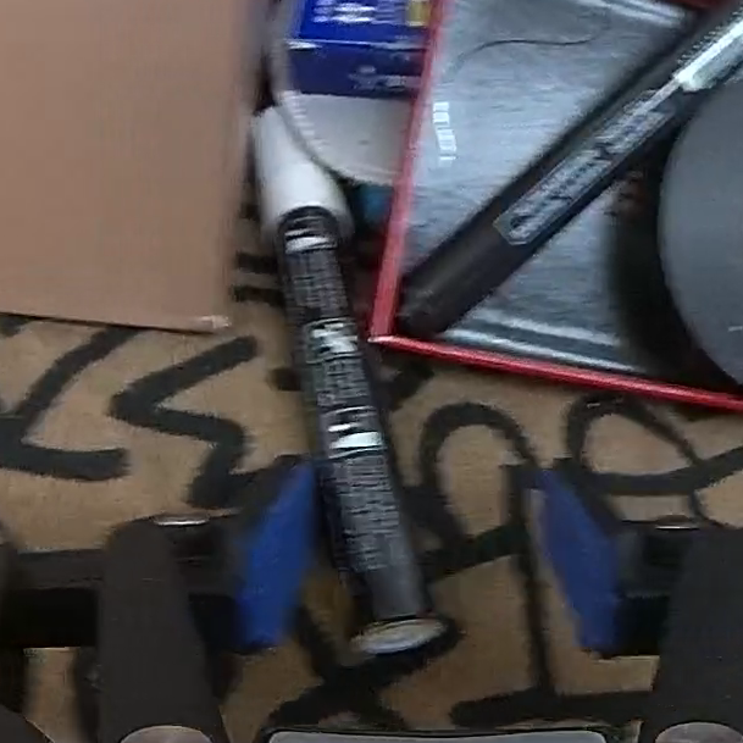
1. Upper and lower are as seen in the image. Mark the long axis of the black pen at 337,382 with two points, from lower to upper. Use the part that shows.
404,657 and 277,105
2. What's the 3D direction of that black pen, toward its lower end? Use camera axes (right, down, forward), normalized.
[0.20, 0.77, -0.60]
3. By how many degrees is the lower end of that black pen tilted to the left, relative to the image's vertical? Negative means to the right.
-13
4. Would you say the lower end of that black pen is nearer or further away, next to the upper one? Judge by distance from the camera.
Nearer.
